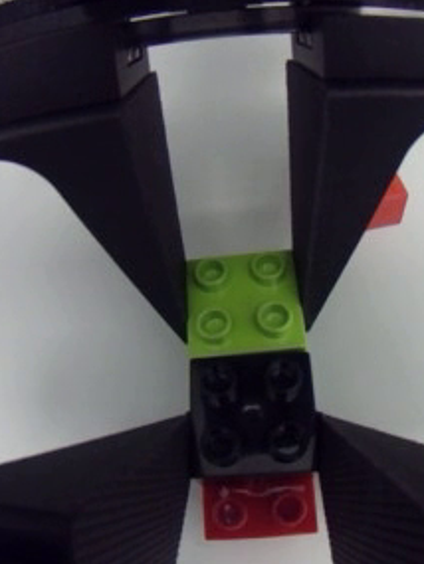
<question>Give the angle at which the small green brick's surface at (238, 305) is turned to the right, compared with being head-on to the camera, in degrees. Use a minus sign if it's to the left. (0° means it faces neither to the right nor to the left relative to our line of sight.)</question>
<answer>-5</answer>
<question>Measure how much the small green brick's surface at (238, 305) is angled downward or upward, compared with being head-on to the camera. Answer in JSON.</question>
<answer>{"direction": "up", "degrees": 28}</answer>
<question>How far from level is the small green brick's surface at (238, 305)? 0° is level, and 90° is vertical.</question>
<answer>2°</answer>
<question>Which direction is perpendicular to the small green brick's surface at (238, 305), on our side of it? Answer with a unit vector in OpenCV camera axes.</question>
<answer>(-0.12, -0.51, -0.85)</answer>
